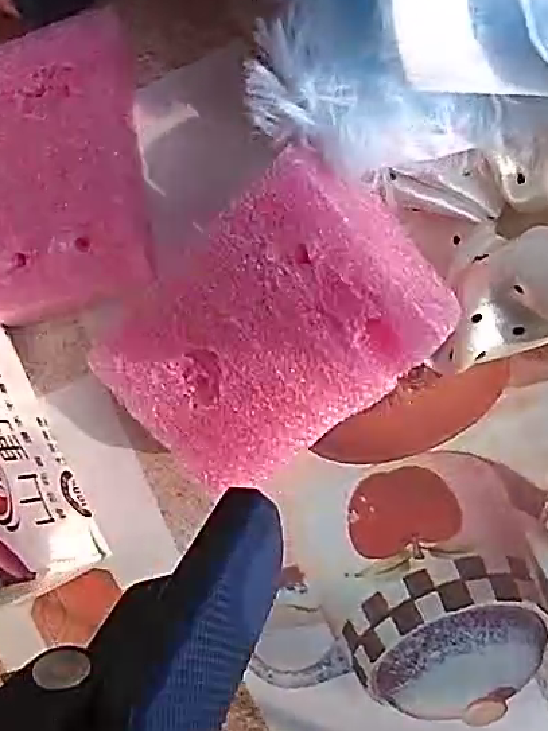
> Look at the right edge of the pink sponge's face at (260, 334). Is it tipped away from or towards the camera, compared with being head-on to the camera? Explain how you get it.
Normal (right, down, forward): [-0.28, 0.32, -0.90]
Result: towards
